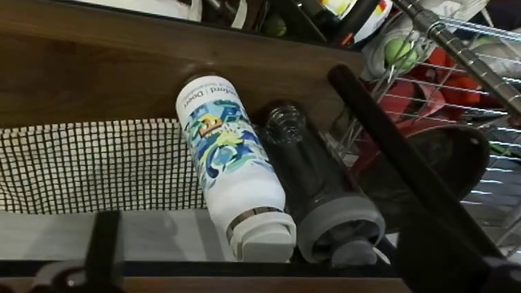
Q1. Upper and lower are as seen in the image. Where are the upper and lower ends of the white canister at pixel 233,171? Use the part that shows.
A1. 194,79 and 273,265

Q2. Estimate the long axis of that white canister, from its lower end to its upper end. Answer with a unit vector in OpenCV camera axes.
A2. x=-0.33, y=-0.67, z=0.67

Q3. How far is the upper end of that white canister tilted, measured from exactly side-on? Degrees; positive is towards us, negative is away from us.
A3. -42

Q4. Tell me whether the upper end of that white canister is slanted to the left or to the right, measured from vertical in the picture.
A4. left

